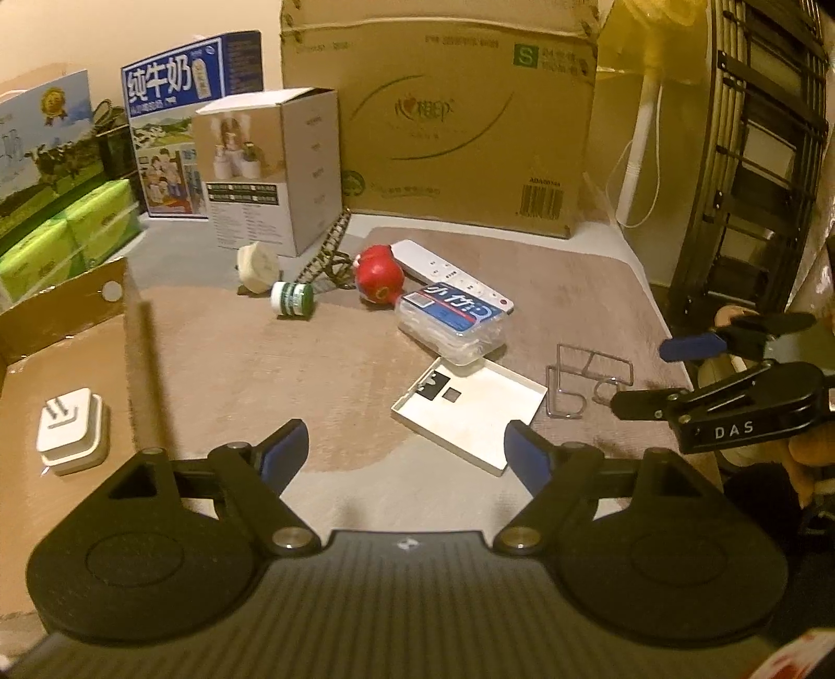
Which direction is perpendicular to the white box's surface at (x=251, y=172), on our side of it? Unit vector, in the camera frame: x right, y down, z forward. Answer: x=-0.24, y=0.63, z=-0.73
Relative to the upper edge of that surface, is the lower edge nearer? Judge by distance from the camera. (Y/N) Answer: N
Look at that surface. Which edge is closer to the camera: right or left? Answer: right
